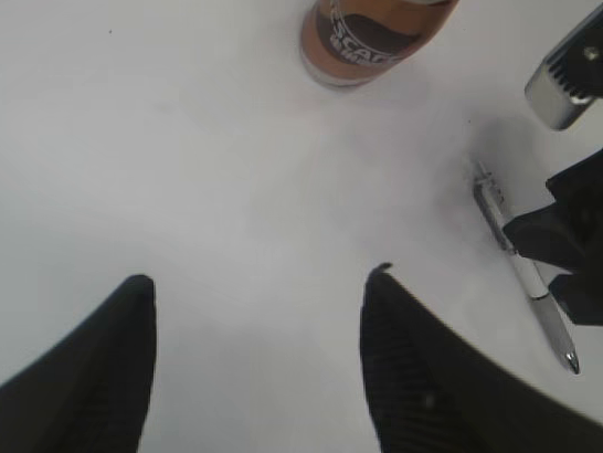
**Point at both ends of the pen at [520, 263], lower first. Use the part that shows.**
[577, 373] and [469, 166]

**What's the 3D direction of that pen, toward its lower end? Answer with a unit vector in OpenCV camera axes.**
[0.46, 0.88, 0.15]

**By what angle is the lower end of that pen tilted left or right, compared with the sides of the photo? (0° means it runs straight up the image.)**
27 deg right

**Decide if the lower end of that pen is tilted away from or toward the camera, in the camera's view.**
Away

